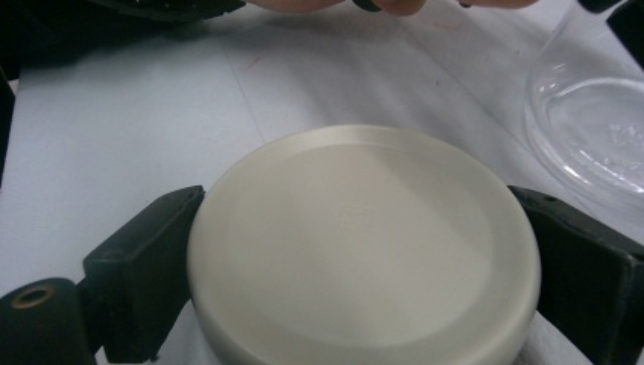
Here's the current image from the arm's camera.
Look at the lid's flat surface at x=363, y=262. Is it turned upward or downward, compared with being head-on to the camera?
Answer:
Up
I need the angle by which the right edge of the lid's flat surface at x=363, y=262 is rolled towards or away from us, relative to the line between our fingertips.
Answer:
2° towards
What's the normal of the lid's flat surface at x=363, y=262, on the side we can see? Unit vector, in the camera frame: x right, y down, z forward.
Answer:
x=-0.02, y=-0.67, z=-0.74
